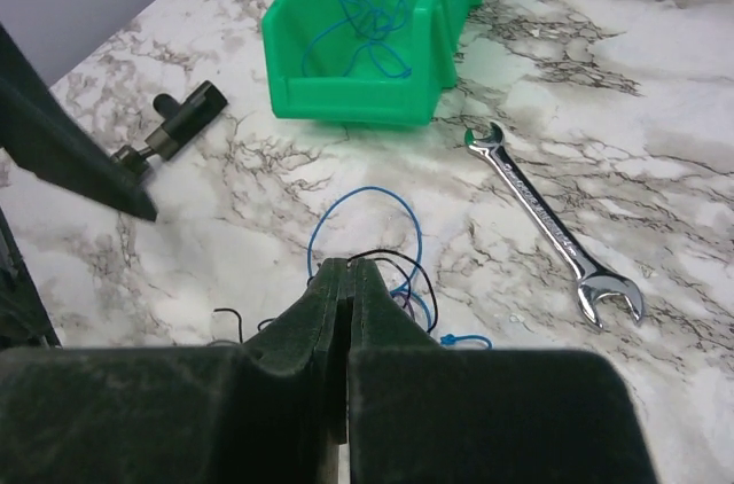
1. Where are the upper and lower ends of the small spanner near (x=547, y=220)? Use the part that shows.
(x=473, y=126) and (x=631, y=326)
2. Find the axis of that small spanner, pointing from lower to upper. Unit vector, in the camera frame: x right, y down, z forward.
(-0.35, -0.76, 0.55)
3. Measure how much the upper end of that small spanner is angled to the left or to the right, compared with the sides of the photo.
left by 38°
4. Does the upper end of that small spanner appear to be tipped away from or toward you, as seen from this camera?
away
